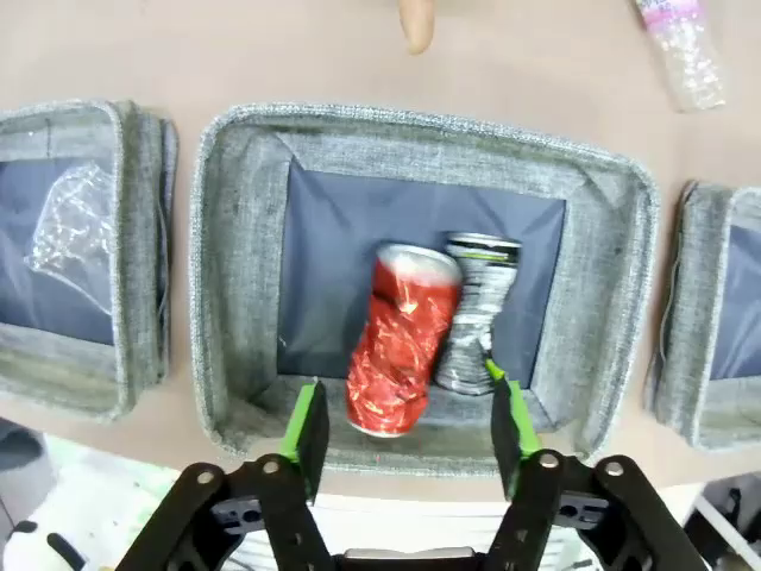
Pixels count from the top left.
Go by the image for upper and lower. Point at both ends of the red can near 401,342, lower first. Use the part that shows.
375,436 and 425,248

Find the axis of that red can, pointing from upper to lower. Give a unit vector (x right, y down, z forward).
x=-0.22, y=0.94, z=0.26

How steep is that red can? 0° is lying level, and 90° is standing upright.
6 degrees.

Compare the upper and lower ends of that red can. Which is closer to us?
Upper.

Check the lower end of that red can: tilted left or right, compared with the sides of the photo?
Left.

